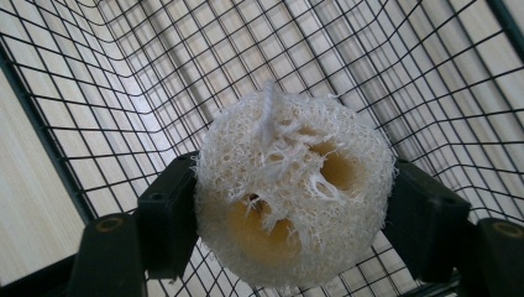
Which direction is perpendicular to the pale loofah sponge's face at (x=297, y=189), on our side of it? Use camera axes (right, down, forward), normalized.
x=0.08, y=0.15, z=-0.99
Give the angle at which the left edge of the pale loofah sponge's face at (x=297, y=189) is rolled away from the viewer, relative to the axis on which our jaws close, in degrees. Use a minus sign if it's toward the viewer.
-4
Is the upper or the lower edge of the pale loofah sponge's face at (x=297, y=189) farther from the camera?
the lower edge
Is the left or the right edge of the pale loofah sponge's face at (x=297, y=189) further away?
the right edge
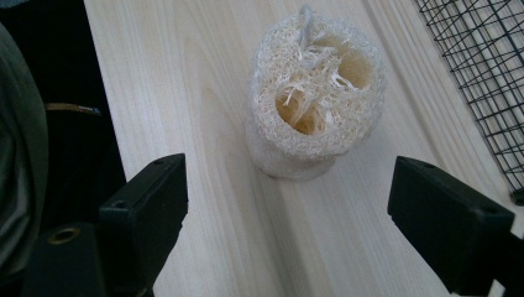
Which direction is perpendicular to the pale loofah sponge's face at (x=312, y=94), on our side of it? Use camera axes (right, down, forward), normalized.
x=0.12, y=-0.04, z=-0.99
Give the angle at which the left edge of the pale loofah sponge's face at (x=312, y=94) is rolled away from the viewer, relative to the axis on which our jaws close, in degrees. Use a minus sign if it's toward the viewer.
-6
